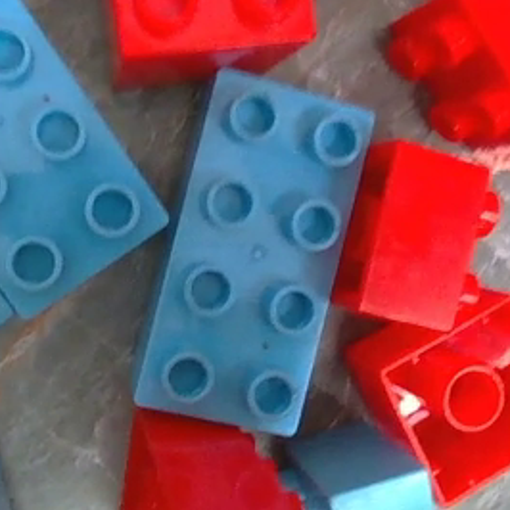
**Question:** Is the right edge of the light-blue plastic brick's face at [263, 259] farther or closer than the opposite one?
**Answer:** Farther.

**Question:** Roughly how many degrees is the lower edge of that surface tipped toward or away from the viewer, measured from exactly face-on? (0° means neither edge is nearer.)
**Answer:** 3° away.

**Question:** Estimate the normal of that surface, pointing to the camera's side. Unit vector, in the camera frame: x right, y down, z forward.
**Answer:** (0.20, 0.05, -0.98)

